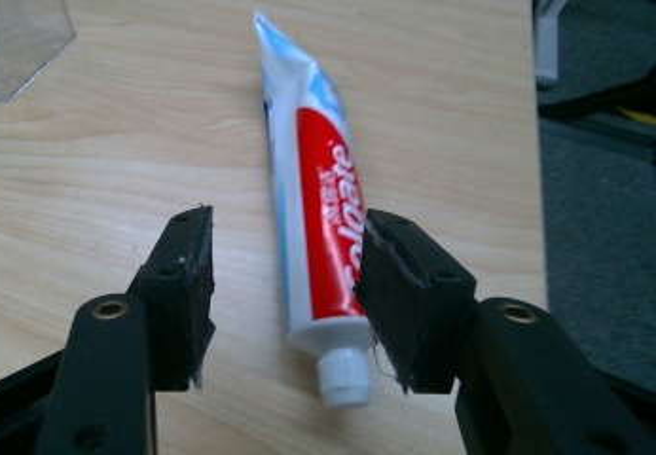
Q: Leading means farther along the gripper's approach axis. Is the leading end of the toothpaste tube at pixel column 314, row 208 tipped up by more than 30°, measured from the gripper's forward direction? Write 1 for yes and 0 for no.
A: 1
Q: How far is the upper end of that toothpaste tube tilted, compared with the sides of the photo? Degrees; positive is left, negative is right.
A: 9
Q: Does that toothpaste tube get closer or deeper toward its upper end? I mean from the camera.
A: Deeper.
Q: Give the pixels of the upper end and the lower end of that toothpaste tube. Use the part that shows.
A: column 280, row 6 and column 346, row 406
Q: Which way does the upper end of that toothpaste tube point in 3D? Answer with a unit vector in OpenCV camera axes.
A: (-0.15, -0.84, 0.51)
